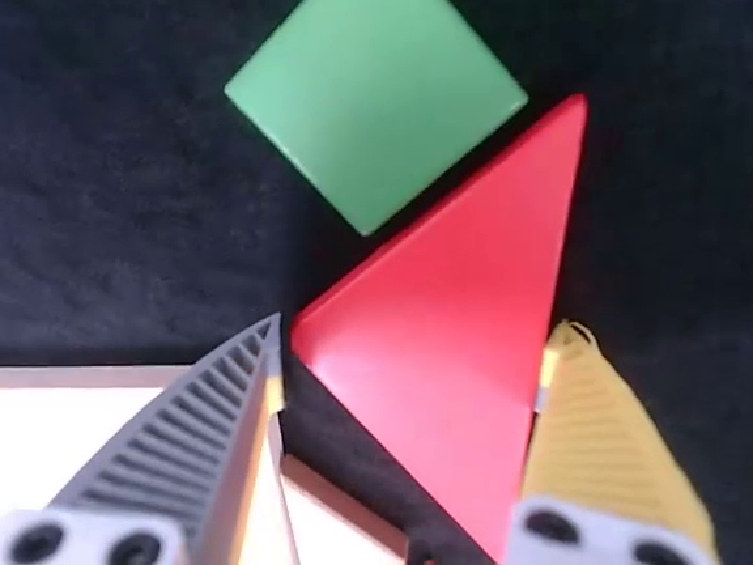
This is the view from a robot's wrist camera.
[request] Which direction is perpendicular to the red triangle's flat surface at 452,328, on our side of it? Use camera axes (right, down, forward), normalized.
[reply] (-0.03, 0.44, -0.90)
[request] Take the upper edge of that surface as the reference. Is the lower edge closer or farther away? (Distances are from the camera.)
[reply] farther away
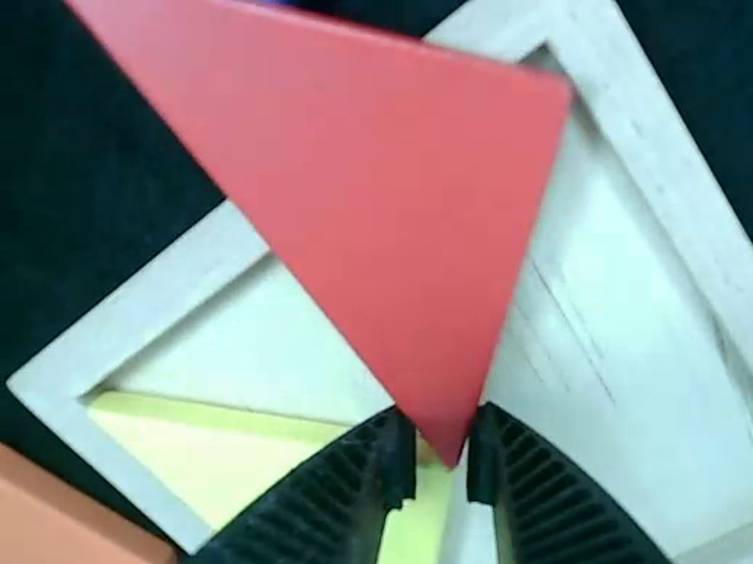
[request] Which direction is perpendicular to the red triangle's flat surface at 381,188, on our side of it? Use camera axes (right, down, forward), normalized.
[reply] (-0.10, 0.37, -0.92)
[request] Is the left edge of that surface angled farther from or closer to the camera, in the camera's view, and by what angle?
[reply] 5 degrees farther from the camera
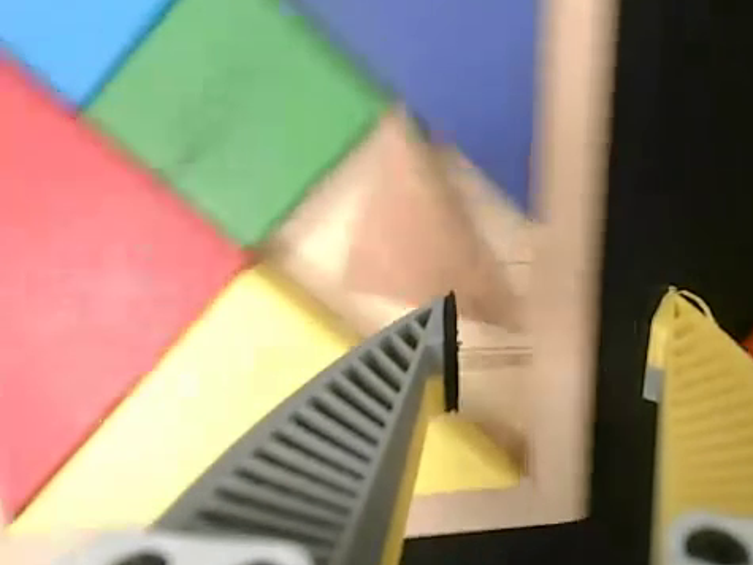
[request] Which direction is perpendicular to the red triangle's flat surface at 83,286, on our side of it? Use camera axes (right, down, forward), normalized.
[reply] (-0.09, 0.35, -0.93)
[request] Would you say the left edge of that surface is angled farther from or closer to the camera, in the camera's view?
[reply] farther from the camera
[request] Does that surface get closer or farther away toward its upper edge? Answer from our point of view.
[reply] closer
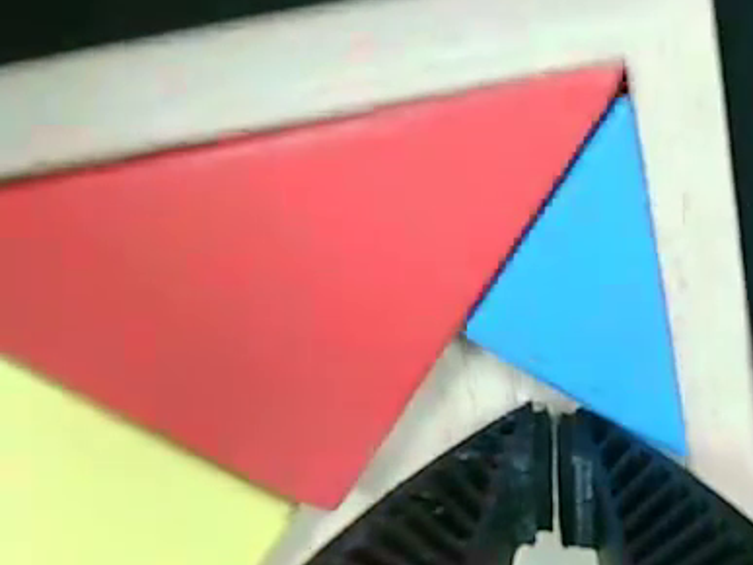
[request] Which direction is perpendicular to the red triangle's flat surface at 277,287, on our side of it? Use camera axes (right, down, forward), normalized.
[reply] (-0.12, 0.33, -0.93)
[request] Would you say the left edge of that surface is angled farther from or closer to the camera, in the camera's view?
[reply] farther from the camera
